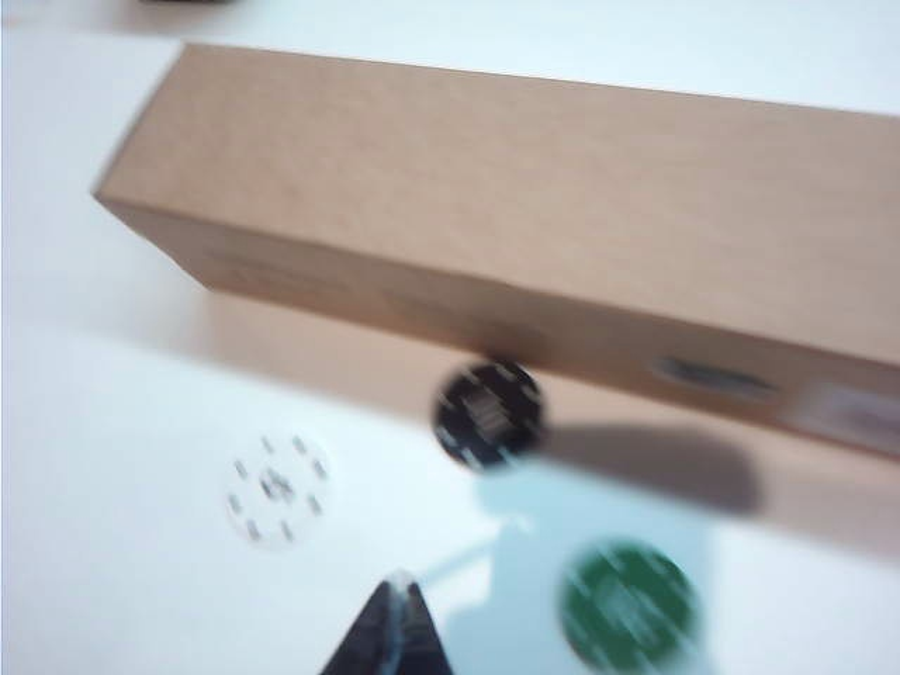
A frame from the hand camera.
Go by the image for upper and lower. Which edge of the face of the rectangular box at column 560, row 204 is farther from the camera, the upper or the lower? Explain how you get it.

Normal (right, down, forward): (-0.26, -0.29, -0.92)
Result: the upper edge

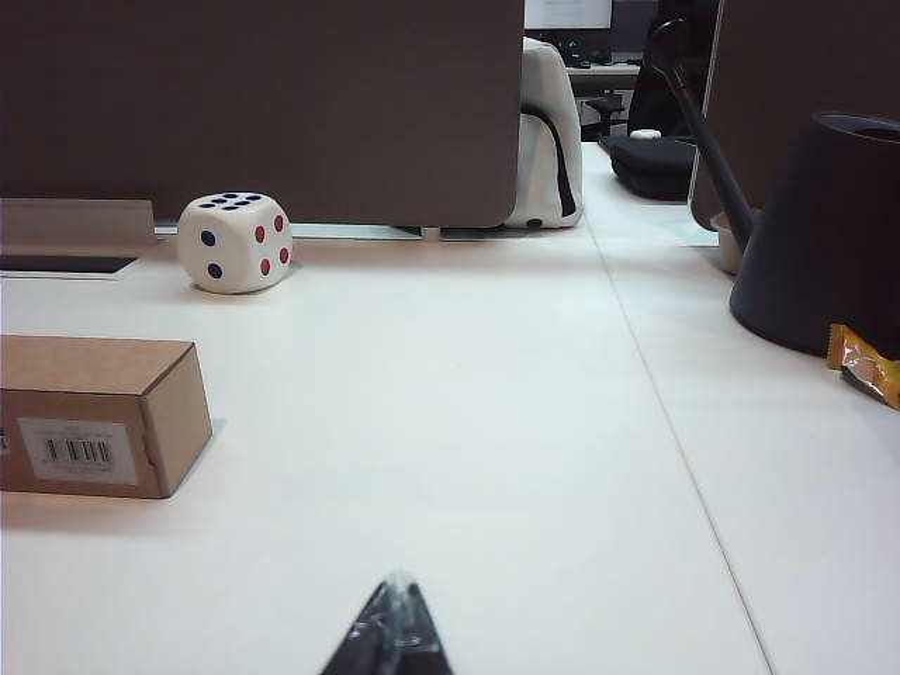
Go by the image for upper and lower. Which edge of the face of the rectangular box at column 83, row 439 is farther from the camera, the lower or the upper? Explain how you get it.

Normal (right, down, forward): (-0.07, 0.40, -0.91)
Result: the lower edge

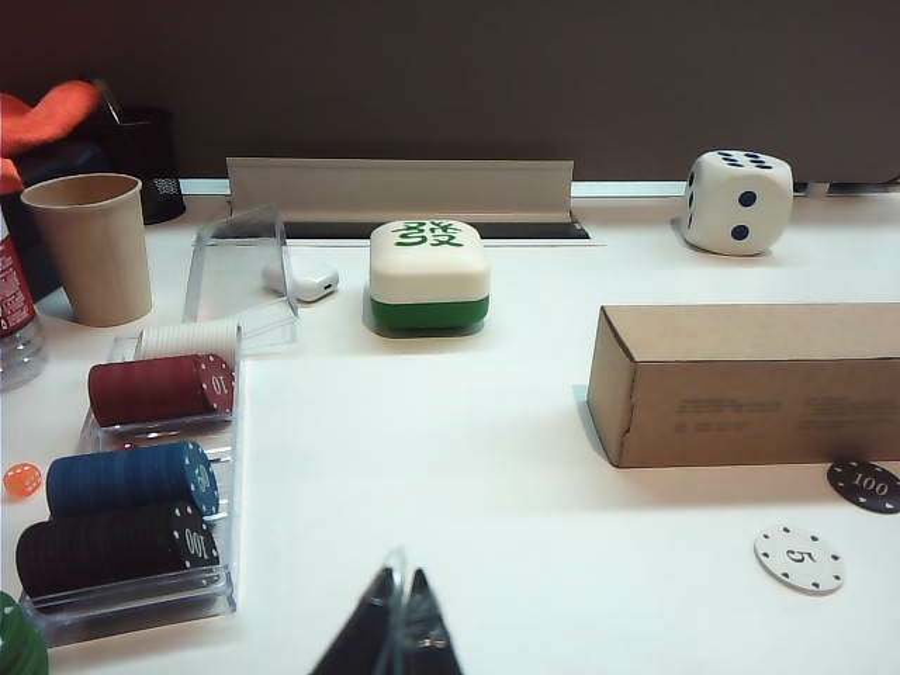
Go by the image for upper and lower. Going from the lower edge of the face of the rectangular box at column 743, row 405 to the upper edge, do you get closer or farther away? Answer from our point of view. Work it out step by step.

Normal (right, down, forward): (0.06, 0.46, -0.89)
Result: closer

